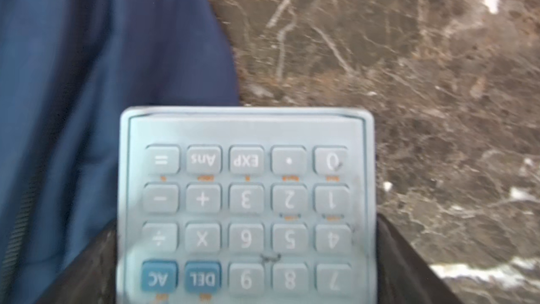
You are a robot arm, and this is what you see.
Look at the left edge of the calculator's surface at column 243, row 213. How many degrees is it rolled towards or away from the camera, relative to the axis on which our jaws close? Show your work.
Normal (right, down, forward): (0.09, 0.16, -0.98)
Line between the fingertips: (0.99, -0.02, 0.11)
Result: 1 degree away from the camera

